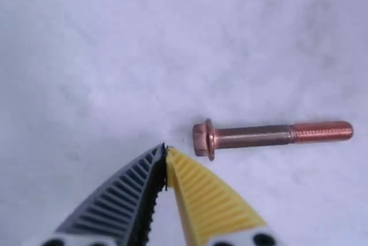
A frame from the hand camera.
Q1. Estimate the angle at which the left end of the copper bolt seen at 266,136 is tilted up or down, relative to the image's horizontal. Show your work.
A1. Ends: left 193,142; right 353,129
Result: 5 deg down

